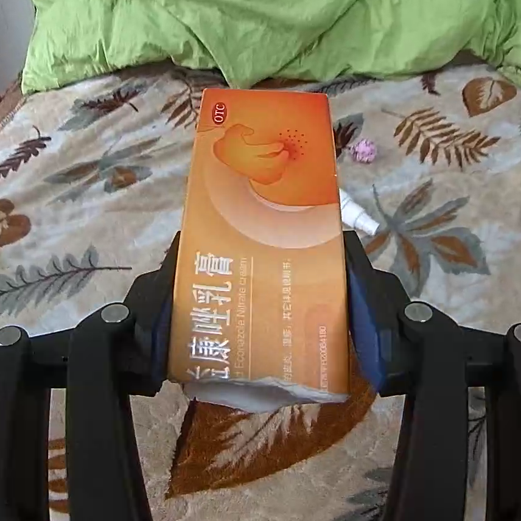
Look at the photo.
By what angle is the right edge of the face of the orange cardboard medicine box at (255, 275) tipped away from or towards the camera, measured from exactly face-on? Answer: away from the camera by 5 deg
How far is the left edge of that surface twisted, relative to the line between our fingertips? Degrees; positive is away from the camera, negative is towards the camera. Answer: -5
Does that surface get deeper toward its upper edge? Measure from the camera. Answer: yes
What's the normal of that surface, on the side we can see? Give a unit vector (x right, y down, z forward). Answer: x=0.09, y=-0.33, z=-0.94
